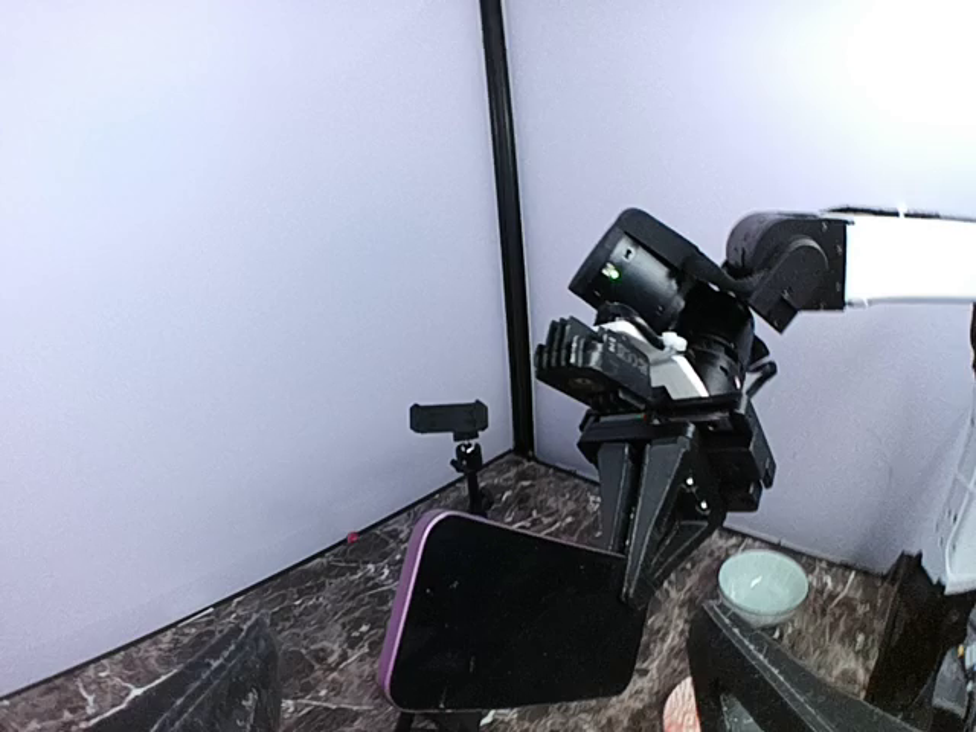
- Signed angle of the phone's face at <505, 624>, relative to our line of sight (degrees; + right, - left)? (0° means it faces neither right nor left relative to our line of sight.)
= 41
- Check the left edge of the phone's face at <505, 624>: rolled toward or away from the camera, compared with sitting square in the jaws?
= toward
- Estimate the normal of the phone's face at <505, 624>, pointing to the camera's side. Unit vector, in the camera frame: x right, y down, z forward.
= x=0.60, y=-0.09, z=-0.79
